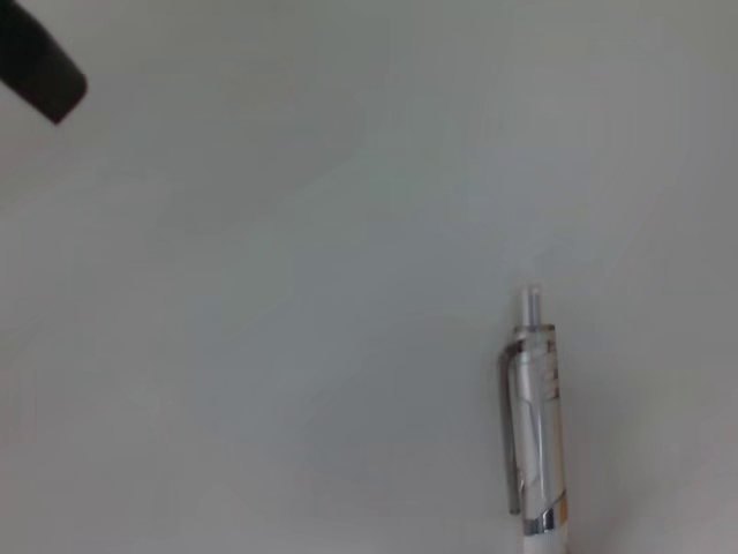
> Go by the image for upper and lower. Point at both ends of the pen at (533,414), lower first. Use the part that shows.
(538,553) and (528,285)
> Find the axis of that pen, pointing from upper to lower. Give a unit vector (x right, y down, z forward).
[-0.01, 0.98, -0.18]
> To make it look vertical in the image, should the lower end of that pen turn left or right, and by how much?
turn it 2 degrees left
